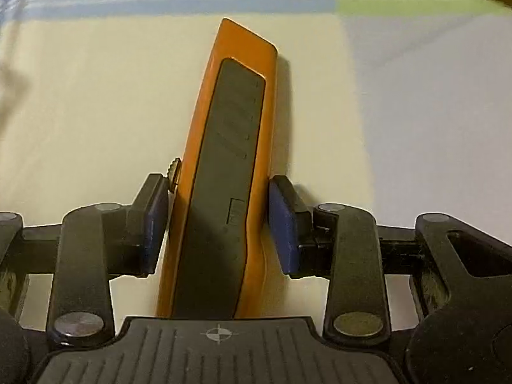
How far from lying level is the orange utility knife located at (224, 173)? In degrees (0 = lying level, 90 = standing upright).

11°

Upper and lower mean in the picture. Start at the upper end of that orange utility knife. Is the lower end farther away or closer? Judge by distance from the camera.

closer

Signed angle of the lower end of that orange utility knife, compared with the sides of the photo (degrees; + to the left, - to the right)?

9

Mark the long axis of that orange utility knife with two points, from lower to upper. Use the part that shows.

(200, 323) and (246, 21)

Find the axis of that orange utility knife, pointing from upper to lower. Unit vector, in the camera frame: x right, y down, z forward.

(-0.09, 0.87, -0.48)

